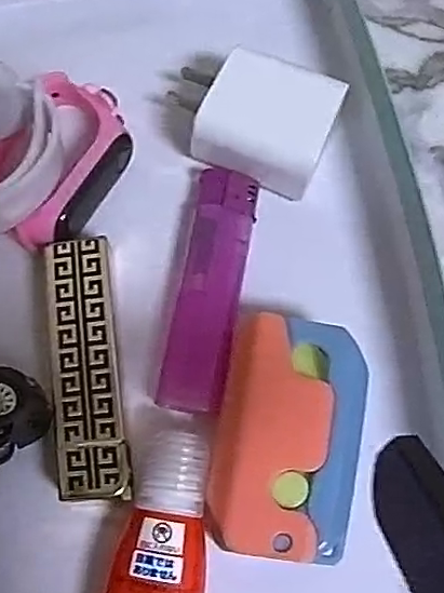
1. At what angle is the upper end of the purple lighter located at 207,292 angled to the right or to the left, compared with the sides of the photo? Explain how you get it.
Ends: upper 228,169; lower 184,414
Result: 10 deg to the right
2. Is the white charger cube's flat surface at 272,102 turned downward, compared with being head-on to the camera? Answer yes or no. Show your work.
Normal (right, down, forward): x=0.03, y=-0.28, z=-0.96
Result: no
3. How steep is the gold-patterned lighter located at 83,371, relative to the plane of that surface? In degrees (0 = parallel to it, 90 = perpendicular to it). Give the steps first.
Ends: lower 96,503; upper 72,239
Axis, upper to lower (right, down, forward): x=0.15, y=0.94, z=-0.31
Other normal: x=0.03, y=-0.28, z=-0.96
Result: 2 deg
